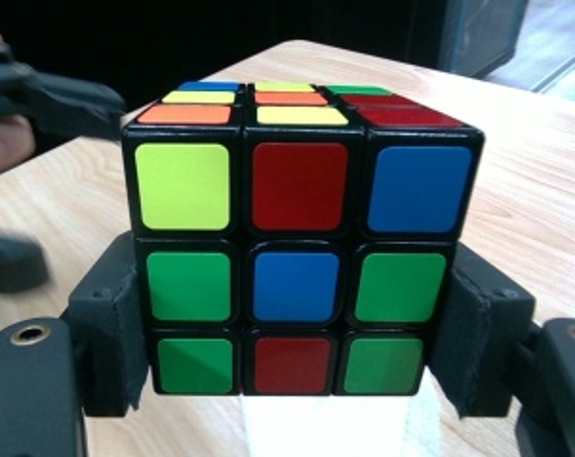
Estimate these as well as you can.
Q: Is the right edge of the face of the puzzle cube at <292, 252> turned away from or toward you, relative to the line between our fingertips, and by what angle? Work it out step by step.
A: Normal (right, down, forward): [0.08, 0.40, -0.91]
Line between the fingertips: [0.99, 0.01, 0.11]
Result: toward me by 1 degree
